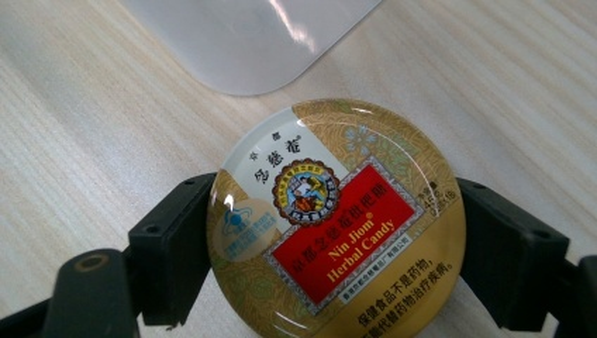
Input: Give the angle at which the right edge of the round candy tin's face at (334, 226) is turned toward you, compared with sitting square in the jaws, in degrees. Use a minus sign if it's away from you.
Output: 2
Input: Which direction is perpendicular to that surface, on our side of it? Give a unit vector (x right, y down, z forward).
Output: x=-0.02, y=-0.11, z=-0.99
